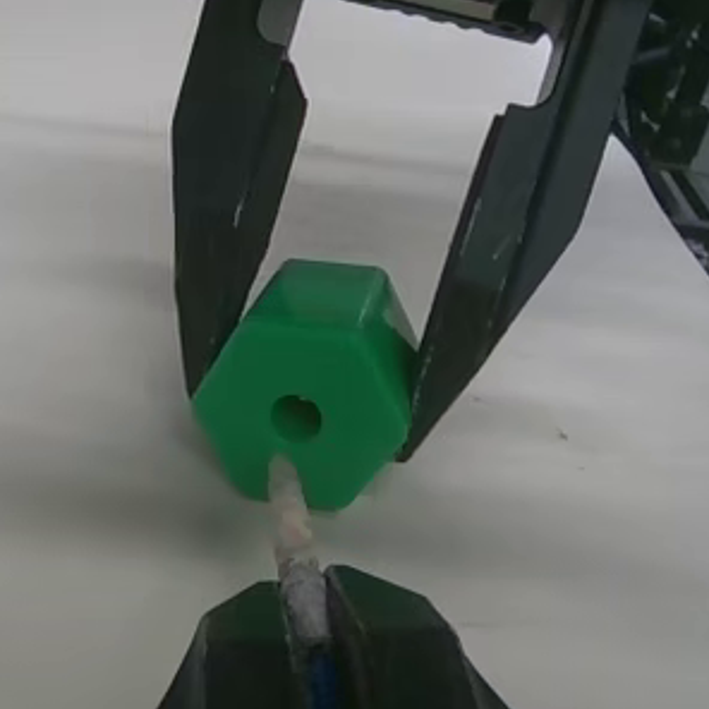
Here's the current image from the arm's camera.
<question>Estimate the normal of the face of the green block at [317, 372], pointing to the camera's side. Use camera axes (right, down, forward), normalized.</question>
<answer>[-0.12, 0.46, -0.88]</answer>
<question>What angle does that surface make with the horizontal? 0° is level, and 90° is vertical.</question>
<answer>90°.</answer>
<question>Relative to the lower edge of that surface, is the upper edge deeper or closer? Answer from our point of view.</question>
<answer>Closer.</answer>
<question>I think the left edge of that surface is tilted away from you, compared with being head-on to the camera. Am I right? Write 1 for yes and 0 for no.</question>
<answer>1</answer>
